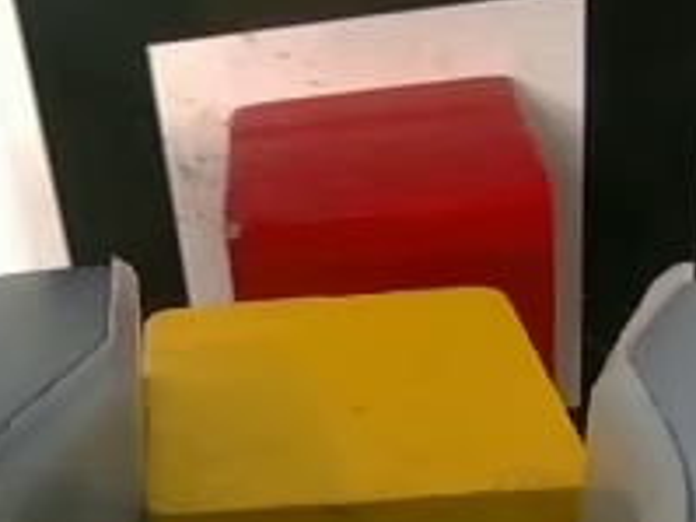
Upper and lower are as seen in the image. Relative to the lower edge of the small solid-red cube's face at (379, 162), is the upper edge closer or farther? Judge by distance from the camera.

Farther.

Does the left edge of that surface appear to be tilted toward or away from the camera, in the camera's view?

Away from the camera.

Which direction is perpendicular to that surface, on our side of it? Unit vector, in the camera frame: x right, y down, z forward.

(-0.08, -0.89, -0.46)

